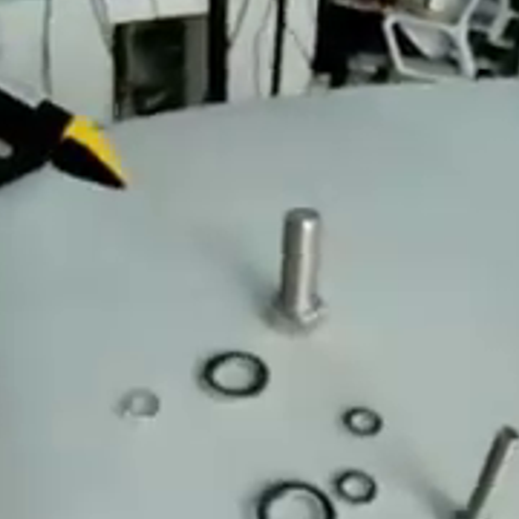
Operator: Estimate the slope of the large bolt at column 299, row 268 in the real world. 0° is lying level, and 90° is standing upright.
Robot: 88°
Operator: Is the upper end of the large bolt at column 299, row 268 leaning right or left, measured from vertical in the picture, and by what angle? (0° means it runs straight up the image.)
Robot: 2° right
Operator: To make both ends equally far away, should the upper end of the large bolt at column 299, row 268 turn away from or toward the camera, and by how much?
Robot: turn it 31° away from the camera
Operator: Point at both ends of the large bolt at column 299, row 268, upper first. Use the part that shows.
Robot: column 302, row 209 and column 297, row 327
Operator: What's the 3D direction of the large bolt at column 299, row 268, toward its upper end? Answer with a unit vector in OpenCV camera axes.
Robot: x=0.00, y=-0.87, z=-0.50
